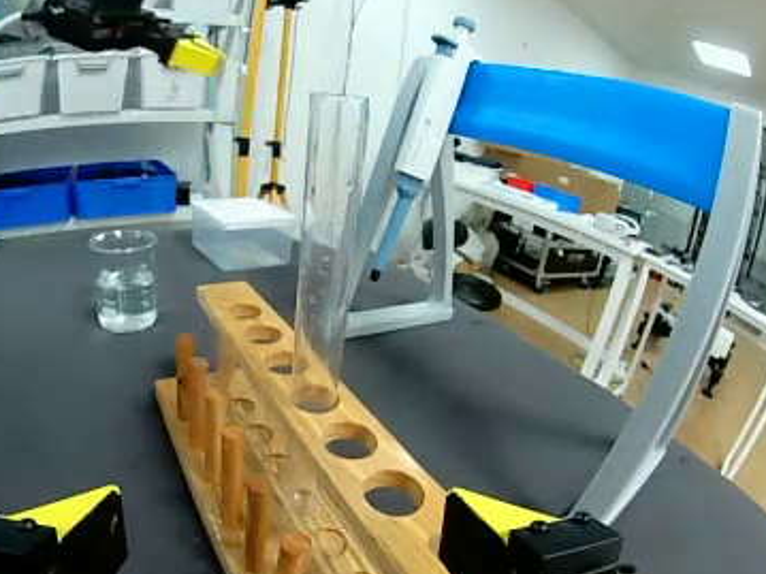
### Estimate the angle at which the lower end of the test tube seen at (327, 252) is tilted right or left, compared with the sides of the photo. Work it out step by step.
Ends: lower (310, 411); upper (341, 94)
Result: Left by 6 degrees.

